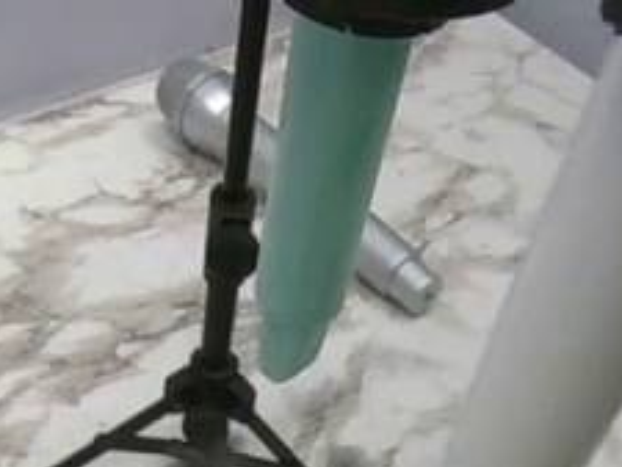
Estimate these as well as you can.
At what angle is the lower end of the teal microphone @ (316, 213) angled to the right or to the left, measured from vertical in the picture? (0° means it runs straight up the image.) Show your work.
Ends: lower (283, 382); upper (353, 23)
Result: 11° left

